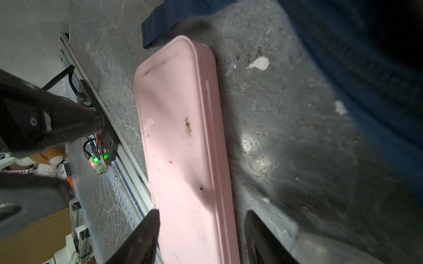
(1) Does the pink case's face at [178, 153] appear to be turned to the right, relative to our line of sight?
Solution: no
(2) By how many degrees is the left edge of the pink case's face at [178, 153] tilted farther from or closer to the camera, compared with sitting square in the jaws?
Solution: 38° farther
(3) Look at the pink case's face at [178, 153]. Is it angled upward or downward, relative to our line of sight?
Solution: down
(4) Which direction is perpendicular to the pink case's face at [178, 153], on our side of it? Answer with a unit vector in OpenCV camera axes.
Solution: x=-0.56, y=0.16, z=-0.81
